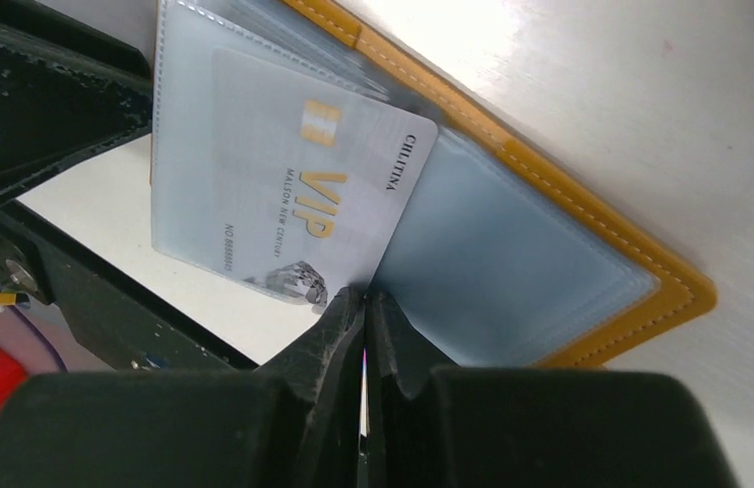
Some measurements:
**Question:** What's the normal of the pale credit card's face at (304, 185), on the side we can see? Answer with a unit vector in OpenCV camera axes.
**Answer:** x=-0.26, y=0.61, z=-0.75

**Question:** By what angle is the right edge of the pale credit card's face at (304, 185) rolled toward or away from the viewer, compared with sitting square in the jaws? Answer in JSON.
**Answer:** {"direction": "toward", "degrees": 15}

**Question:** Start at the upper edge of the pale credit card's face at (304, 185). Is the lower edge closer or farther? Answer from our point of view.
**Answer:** Farther

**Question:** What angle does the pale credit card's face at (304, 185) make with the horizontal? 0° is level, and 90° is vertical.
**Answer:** 12°

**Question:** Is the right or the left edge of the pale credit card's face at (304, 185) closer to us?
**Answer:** Right

